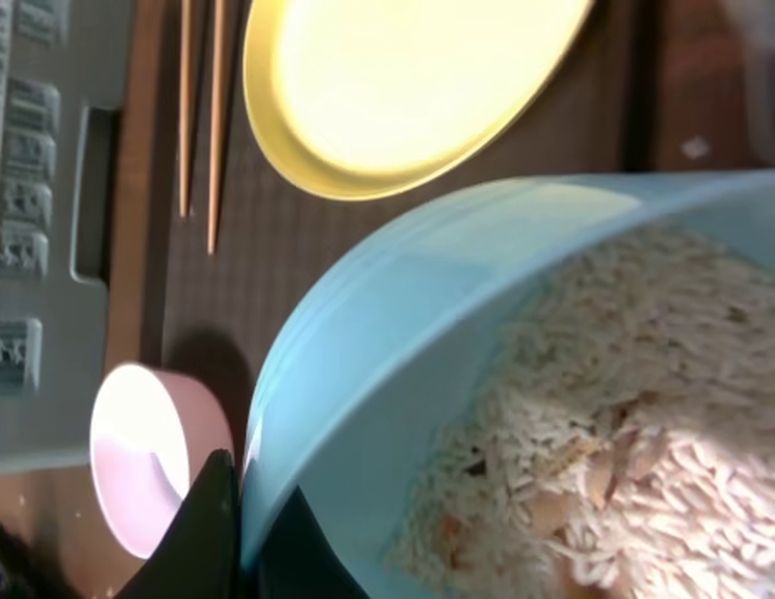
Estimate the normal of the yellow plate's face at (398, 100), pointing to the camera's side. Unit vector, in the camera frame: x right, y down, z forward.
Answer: [-0.54, -0.02, -0.84]
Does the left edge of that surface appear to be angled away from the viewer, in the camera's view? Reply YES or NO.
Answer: YES
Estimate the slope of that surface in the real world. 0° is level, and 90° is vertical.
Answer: 1 degree
